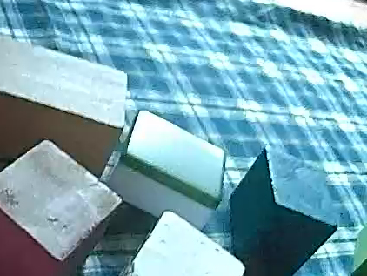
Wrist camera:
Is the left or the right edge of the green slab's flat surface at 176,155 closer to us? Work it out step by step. Normal (right, down, forward): [0.42, -0.67, -0.61]
Result: Left
